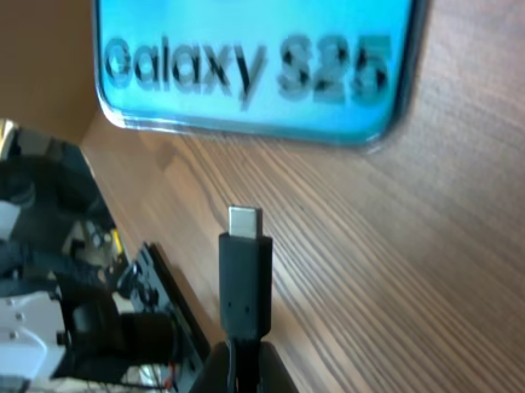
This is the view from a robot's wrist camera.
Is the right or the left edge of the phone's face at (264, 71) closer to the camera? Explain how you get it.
Normal (right, down, forward): [-0.47, 0.17, -0.87]
Result: the right edge
